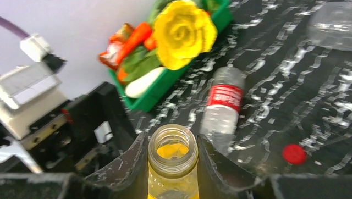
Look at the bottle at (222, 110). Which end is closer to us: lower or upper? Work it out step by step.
Ends: upper (228, 67); lower (215, 153)
Axis, lower to upper (right, down, forward): (0.18, -0.96, 0.20)
Result: Lower.
